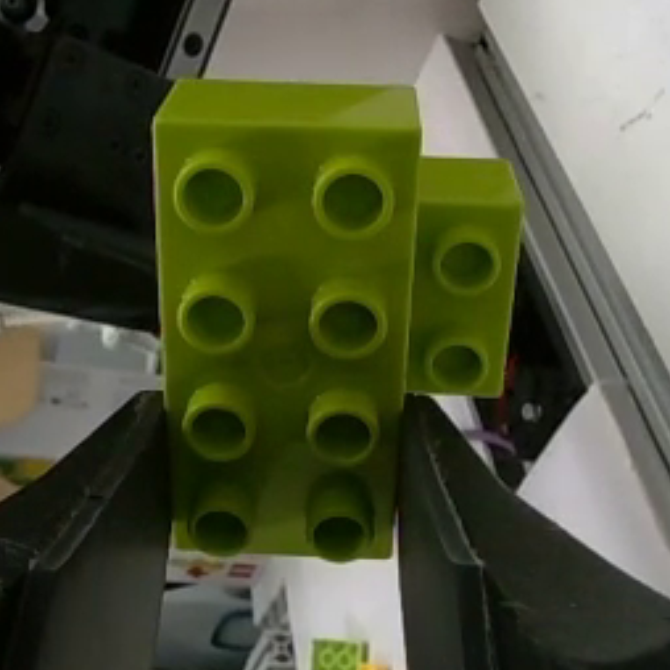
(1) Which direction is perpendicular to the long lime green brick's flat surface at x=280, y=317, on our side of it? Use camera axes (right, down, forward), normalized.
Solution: [-0.01, 0.47, -0.89]
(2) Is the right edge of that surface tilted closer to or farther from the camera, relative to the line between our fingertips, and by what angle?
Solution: 1° closer
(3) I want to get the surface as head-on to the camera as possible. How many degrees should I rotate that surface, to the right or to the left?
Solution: turn it 4° right
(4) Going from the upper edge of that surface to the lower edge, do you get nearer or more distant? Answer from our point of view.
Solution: more distant
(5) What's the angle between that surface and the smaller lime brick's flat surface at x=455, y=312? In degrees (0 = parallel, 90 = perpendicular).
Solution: 3°
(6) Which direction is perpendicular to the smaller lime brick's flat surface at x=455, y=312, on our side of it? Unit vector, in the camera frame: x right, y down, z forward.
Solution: [0.03, 0.45, -0.89]
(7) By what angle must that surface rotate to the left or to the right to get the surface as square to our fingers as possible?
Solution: turn it 2° left
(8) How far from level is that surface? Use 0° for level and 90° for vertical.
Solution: 78°
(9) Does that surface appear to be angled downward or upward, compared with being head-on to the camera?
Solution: down
